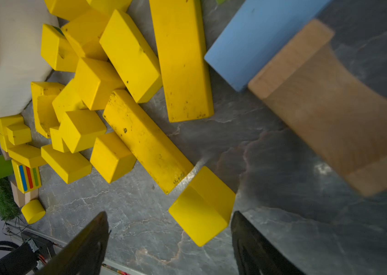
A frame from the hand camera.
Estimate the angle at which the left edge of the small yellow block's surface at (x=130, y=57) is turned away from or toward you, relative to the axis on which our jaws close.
away by 29°
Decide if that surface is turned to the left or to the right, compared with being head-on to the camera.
left
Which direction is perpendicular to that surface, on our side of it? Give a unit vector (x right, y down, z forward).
x=-0.35, y=0.23, z=-0.91
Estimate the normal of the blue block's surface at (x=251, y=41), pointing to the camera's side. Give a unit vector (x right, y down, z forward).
x=-0.35, y=0.22, z=-0.91
